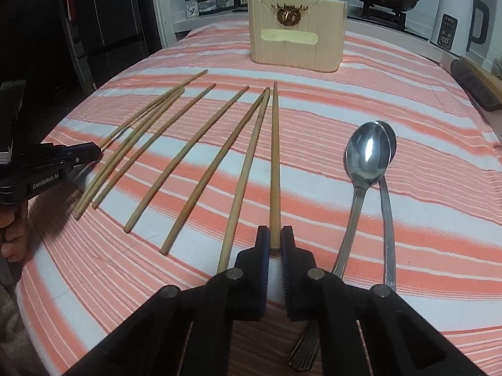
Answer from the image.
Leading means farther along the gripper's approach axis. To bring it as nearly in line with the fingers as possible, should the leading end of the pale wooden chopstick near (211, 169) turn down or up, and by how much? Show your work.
Ends: upper (267, 89); lower (162, 254)
Axis, lower to upper (right, down, forward): x=0.37, y=-0.77, z=0.52
Fingers: x=0.10, y=-0.31, z=0.94
Result: turn it 36 degrees down
